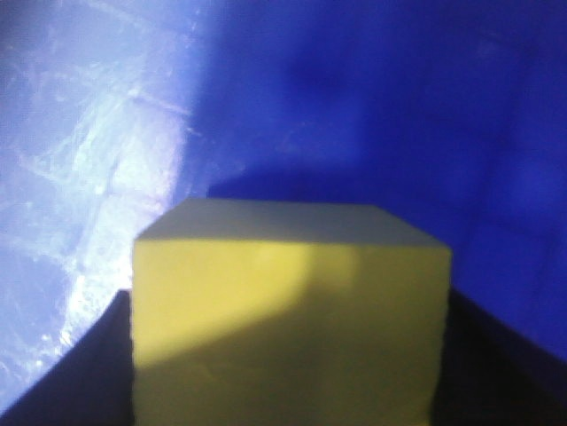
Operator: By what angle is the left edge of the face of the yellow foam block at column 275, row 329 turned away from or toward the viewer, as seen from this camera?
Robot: 2 deg toward the viewer
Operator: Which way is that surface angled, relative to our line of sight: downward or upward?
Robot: Downward
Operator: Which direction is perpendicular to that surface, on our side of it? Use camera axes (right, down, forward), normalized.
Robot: [0.05, 0.10, -0.99]
